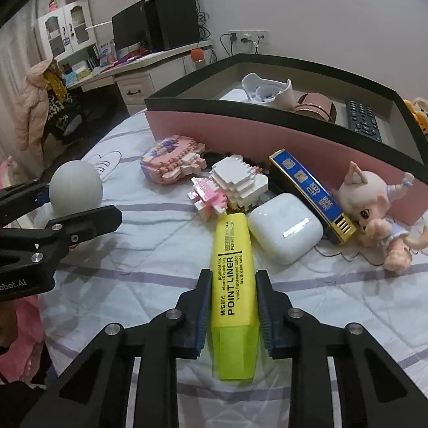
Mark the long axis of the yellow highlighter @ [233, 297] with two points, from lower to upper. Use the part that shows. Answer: [236, 380] and [231, 213]
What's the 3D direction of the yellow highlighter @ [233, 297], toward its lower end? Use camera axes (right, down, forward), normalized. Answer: [-0.03, 0.76, -0.65]
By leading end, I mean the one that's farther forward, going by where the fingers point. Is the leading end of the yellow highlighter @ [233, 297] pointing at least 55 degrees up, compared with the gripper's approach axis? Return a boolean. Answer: False
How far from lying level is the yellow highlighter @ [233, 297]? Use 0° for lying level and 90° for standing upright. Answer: 5 degrees.
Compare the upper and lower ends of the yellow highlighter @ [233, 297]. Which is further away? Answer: Upper.
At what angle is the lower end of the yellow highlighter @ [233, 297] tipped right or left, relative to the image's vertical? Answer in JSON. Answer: {"direction": "right", "degrees": 2}
